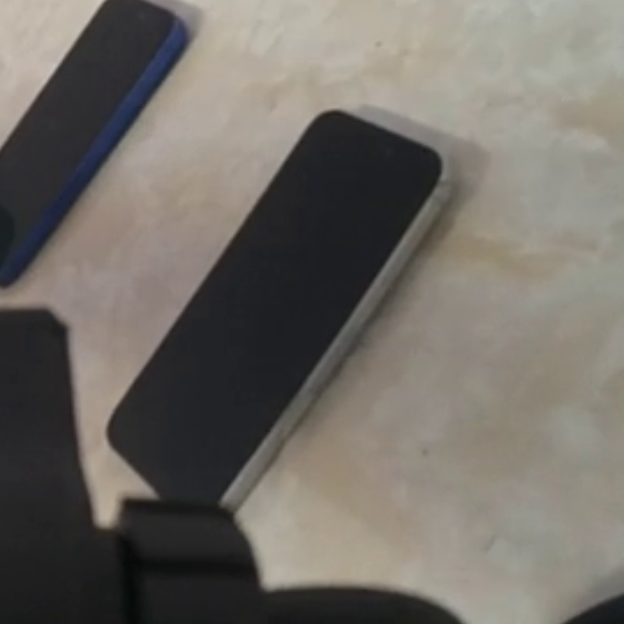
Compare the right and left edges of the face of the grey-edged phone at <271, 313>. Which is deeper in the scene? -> the left edge
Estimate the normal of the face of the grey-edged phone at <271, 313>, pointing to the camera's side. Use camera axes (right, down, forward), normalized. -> (-0.56, -0.41, -0.72)
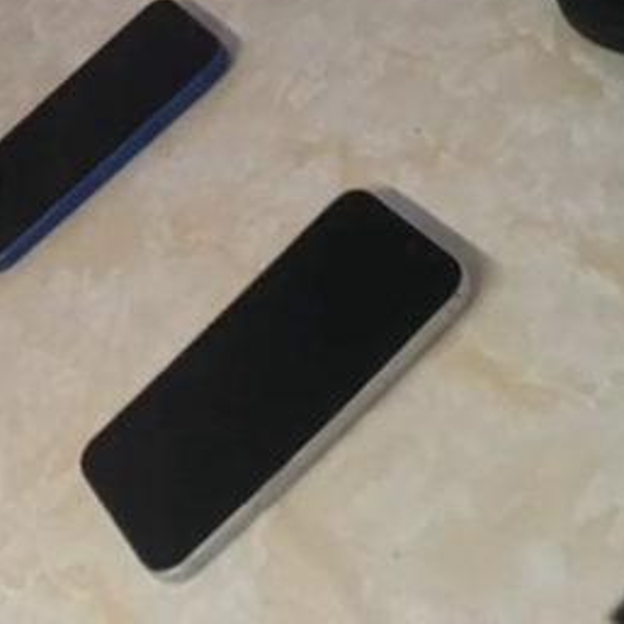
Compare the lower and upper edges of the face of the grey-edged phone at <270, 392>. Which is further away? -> the upper edge
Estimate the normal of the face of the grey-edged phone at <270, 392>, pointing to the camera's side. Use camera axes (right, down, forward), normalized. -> (-0.44, -0.48, -0.76)
